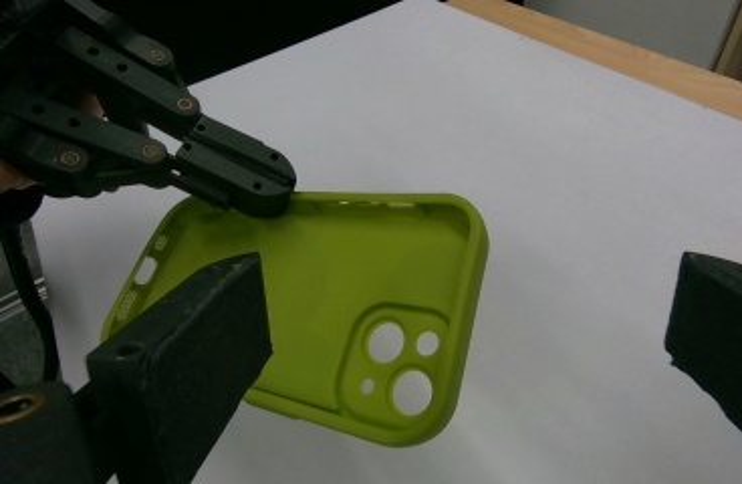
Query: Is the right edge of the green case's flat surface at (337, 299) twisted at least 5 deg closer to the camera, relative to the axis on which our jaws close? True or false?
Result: true
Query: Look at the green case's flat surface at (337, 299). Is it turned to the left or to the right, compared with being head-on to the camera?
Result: to the left
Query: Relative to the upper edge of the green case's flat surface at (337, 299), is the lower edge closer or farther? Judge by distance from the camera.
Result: closer
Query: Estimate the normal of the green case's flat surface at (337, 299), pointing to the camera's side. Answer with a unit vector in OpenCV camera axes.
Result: [-0.48, -0.44, -0.76]
